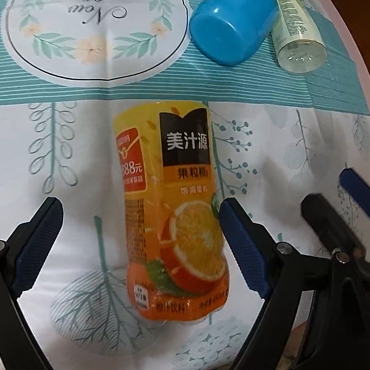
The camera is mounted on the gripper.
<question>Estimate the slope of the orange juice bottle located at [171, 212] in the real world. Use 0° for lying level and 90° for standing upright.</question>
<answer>1°</answer>
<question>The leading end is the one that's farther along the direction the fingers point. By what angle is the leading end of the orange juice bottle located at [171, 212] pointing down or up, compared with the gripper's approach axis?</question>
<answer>61° up</answer>
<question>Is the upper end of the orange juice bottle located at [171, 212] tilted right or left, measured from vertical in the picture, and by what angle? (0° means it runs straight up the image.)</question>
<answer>5° left</answer>
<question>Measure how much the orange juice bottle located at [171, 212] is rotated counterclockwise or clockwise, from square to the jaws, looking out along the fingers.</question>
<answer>6° counterclockwise</answer>
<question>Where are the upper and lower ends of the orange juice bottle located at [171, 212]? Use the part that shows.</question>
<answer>[159, 101] and [178, 322]</answer>
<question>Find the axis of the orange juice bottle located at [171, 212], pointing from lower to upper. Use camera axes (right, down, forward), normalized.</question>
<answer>x=-0.11, y=-0.99, z=0.03</answer>
